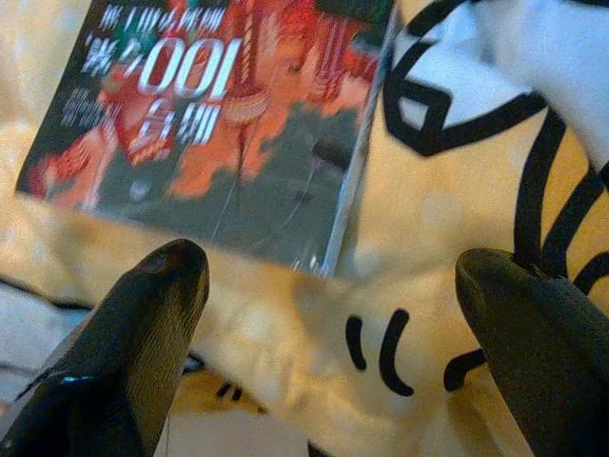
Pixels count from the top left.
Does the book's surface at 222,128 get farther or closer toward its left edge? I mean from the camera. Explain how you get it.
Normal (right, down, forward): x=-0.32, y=-0.17, z=-0.93
Result: farther
